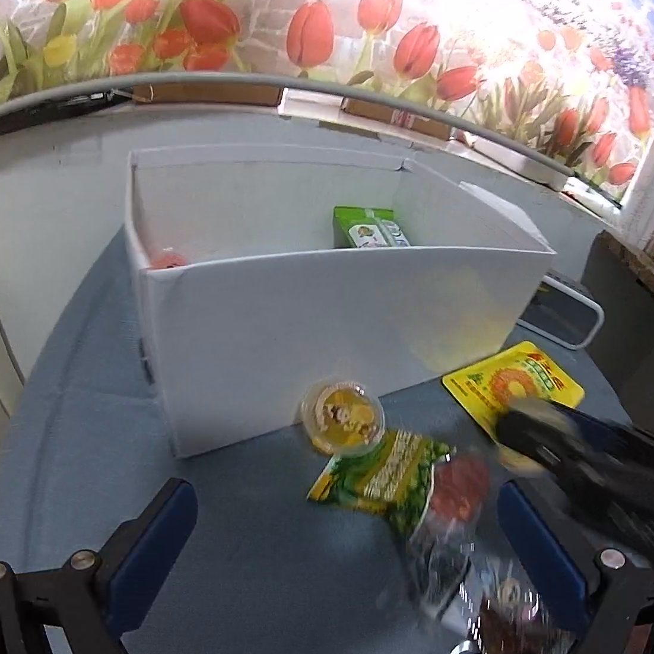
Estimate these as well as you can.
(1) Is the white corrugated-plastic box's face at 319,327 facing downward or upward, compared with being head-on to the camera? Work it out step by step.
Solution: Normal (right, down, forward): [0.47, 0.63, -0.62]
Result: Downward
